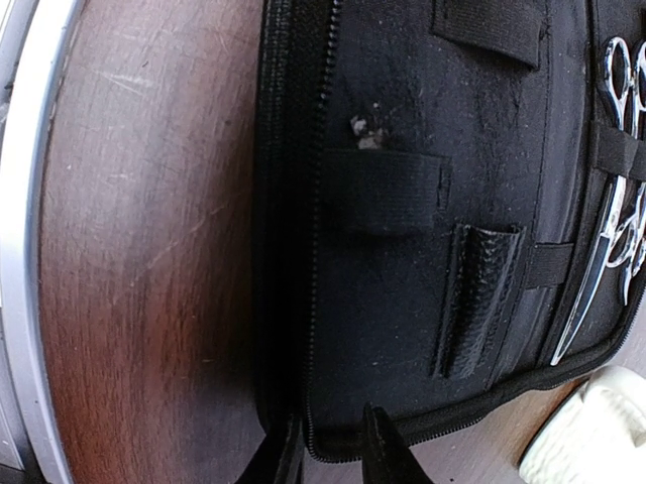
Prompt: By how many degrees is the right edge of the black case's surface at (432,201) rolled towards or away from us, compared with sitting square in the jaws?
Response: 20° away

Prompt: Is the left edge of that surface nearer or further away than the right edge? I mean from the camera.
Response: Nearer

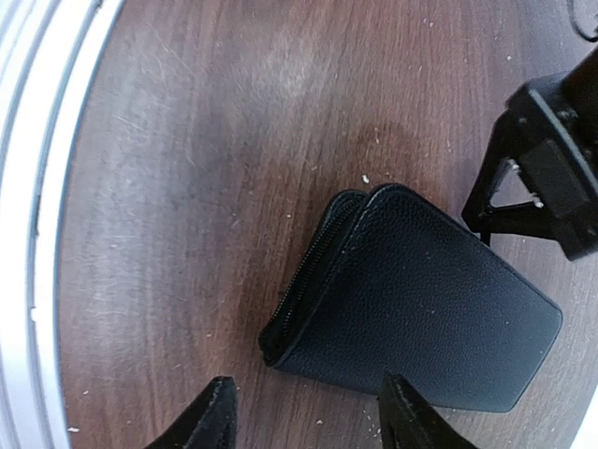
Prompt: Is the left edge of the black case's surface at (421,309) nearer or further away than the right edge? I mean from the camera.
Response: Nearer

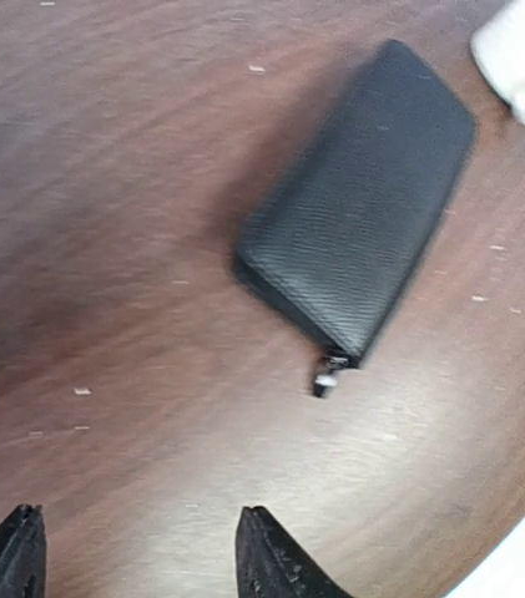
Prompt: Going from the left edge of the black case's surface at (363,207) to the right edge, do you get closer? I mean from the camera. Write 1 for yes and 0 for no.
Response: 0

